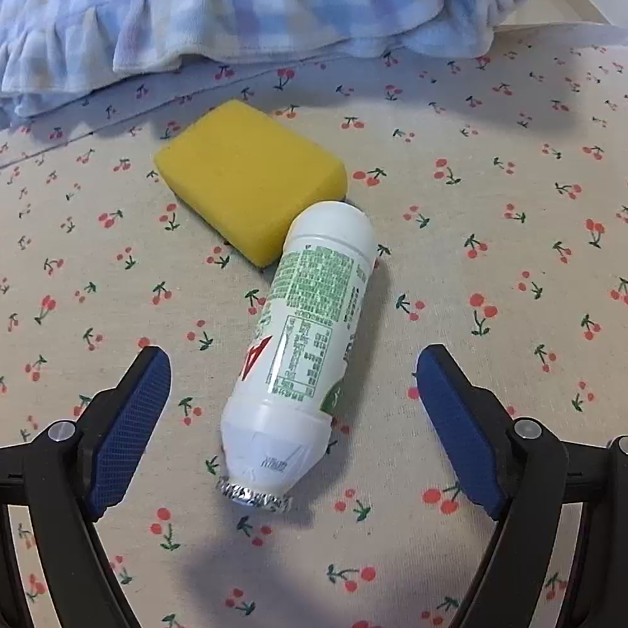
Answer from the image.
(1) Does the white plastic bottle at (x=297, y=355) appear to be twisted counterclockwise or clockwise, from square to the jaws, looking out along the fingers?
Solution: CW
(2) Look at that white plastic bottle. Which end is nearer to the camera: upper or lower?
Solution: Lower
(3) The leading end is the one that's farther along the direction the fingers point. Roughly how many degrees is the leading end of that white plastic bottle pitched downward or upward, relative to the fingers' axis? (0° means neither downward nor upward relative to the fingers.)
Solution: Up by 46 degrees
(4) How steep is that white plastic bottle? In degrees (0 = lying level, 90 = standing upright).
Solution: 1 degree
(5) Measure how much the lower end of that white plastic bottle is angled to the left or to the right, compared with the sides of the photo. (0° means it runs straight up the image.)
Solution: Left by 16 degrees
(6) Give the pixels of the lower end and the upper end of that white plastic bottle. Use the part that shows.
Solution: (x=250, y=507) and (x=340, y=200)
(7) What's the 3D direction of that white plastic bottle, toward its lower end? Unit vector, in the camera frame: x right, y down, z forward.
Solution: x=-0.25, y=0.91, z=-0.33
